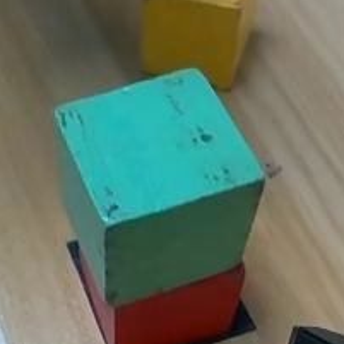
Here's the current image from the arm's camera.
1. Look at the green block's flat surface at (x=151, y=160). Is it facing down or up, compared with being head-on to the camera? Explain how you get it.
Normal (right, down, forward): [0.05, -0.63, -0.77]
Result: Up
